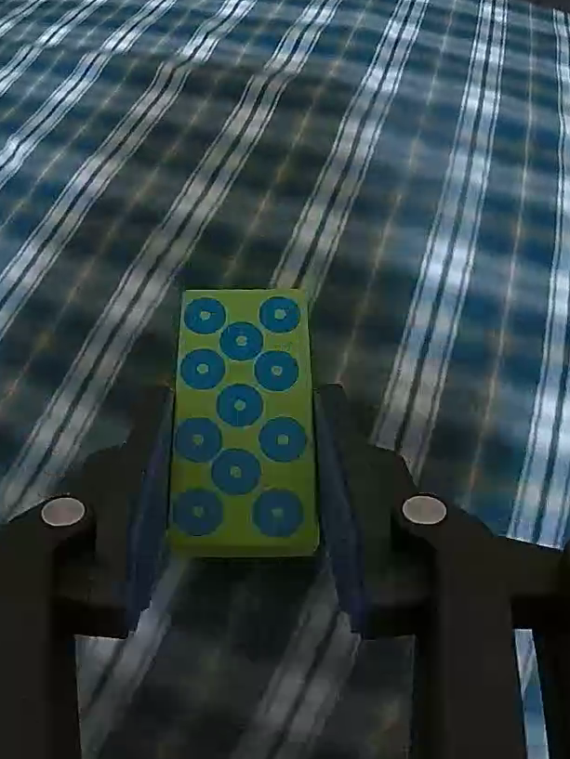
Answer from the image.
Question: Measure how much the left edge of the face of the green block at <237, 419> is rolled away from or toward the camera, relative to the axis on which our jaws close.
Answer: Away by 3 deg

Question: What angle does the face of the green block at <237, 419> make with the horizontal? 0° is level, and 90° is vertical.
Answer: 2 deg

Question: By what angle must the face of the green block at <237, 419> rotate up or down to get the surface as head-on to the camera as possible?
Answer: Turn it down by 19 deg

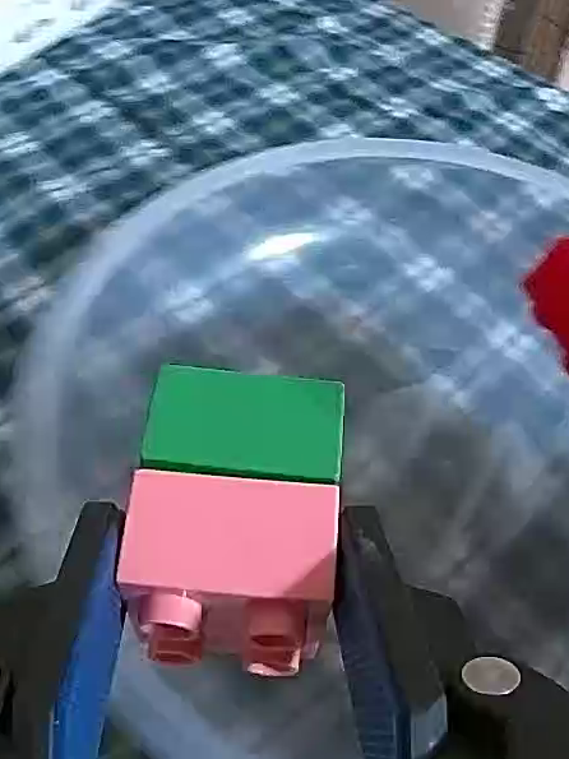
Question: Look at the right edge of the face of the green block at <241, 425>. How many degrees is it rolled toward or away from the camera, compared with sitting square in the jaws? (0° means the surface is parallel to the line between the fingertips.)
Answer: Away by 1 deg

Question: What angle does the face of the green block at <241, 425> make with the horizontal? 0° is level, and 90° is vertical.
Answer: 1 deg

